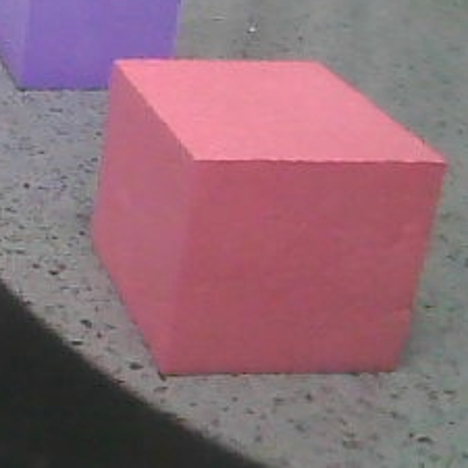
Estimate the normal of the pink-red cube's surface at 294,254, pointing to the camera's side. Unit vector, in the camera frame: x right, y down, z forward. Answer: [0.35, 0.52, -0.78]
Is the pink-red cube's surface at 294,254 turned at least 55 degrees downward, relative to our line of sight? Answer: No
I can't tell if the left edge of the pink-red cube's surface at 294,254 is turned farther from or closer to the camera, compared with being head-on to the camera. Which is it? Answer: Closer to the camera
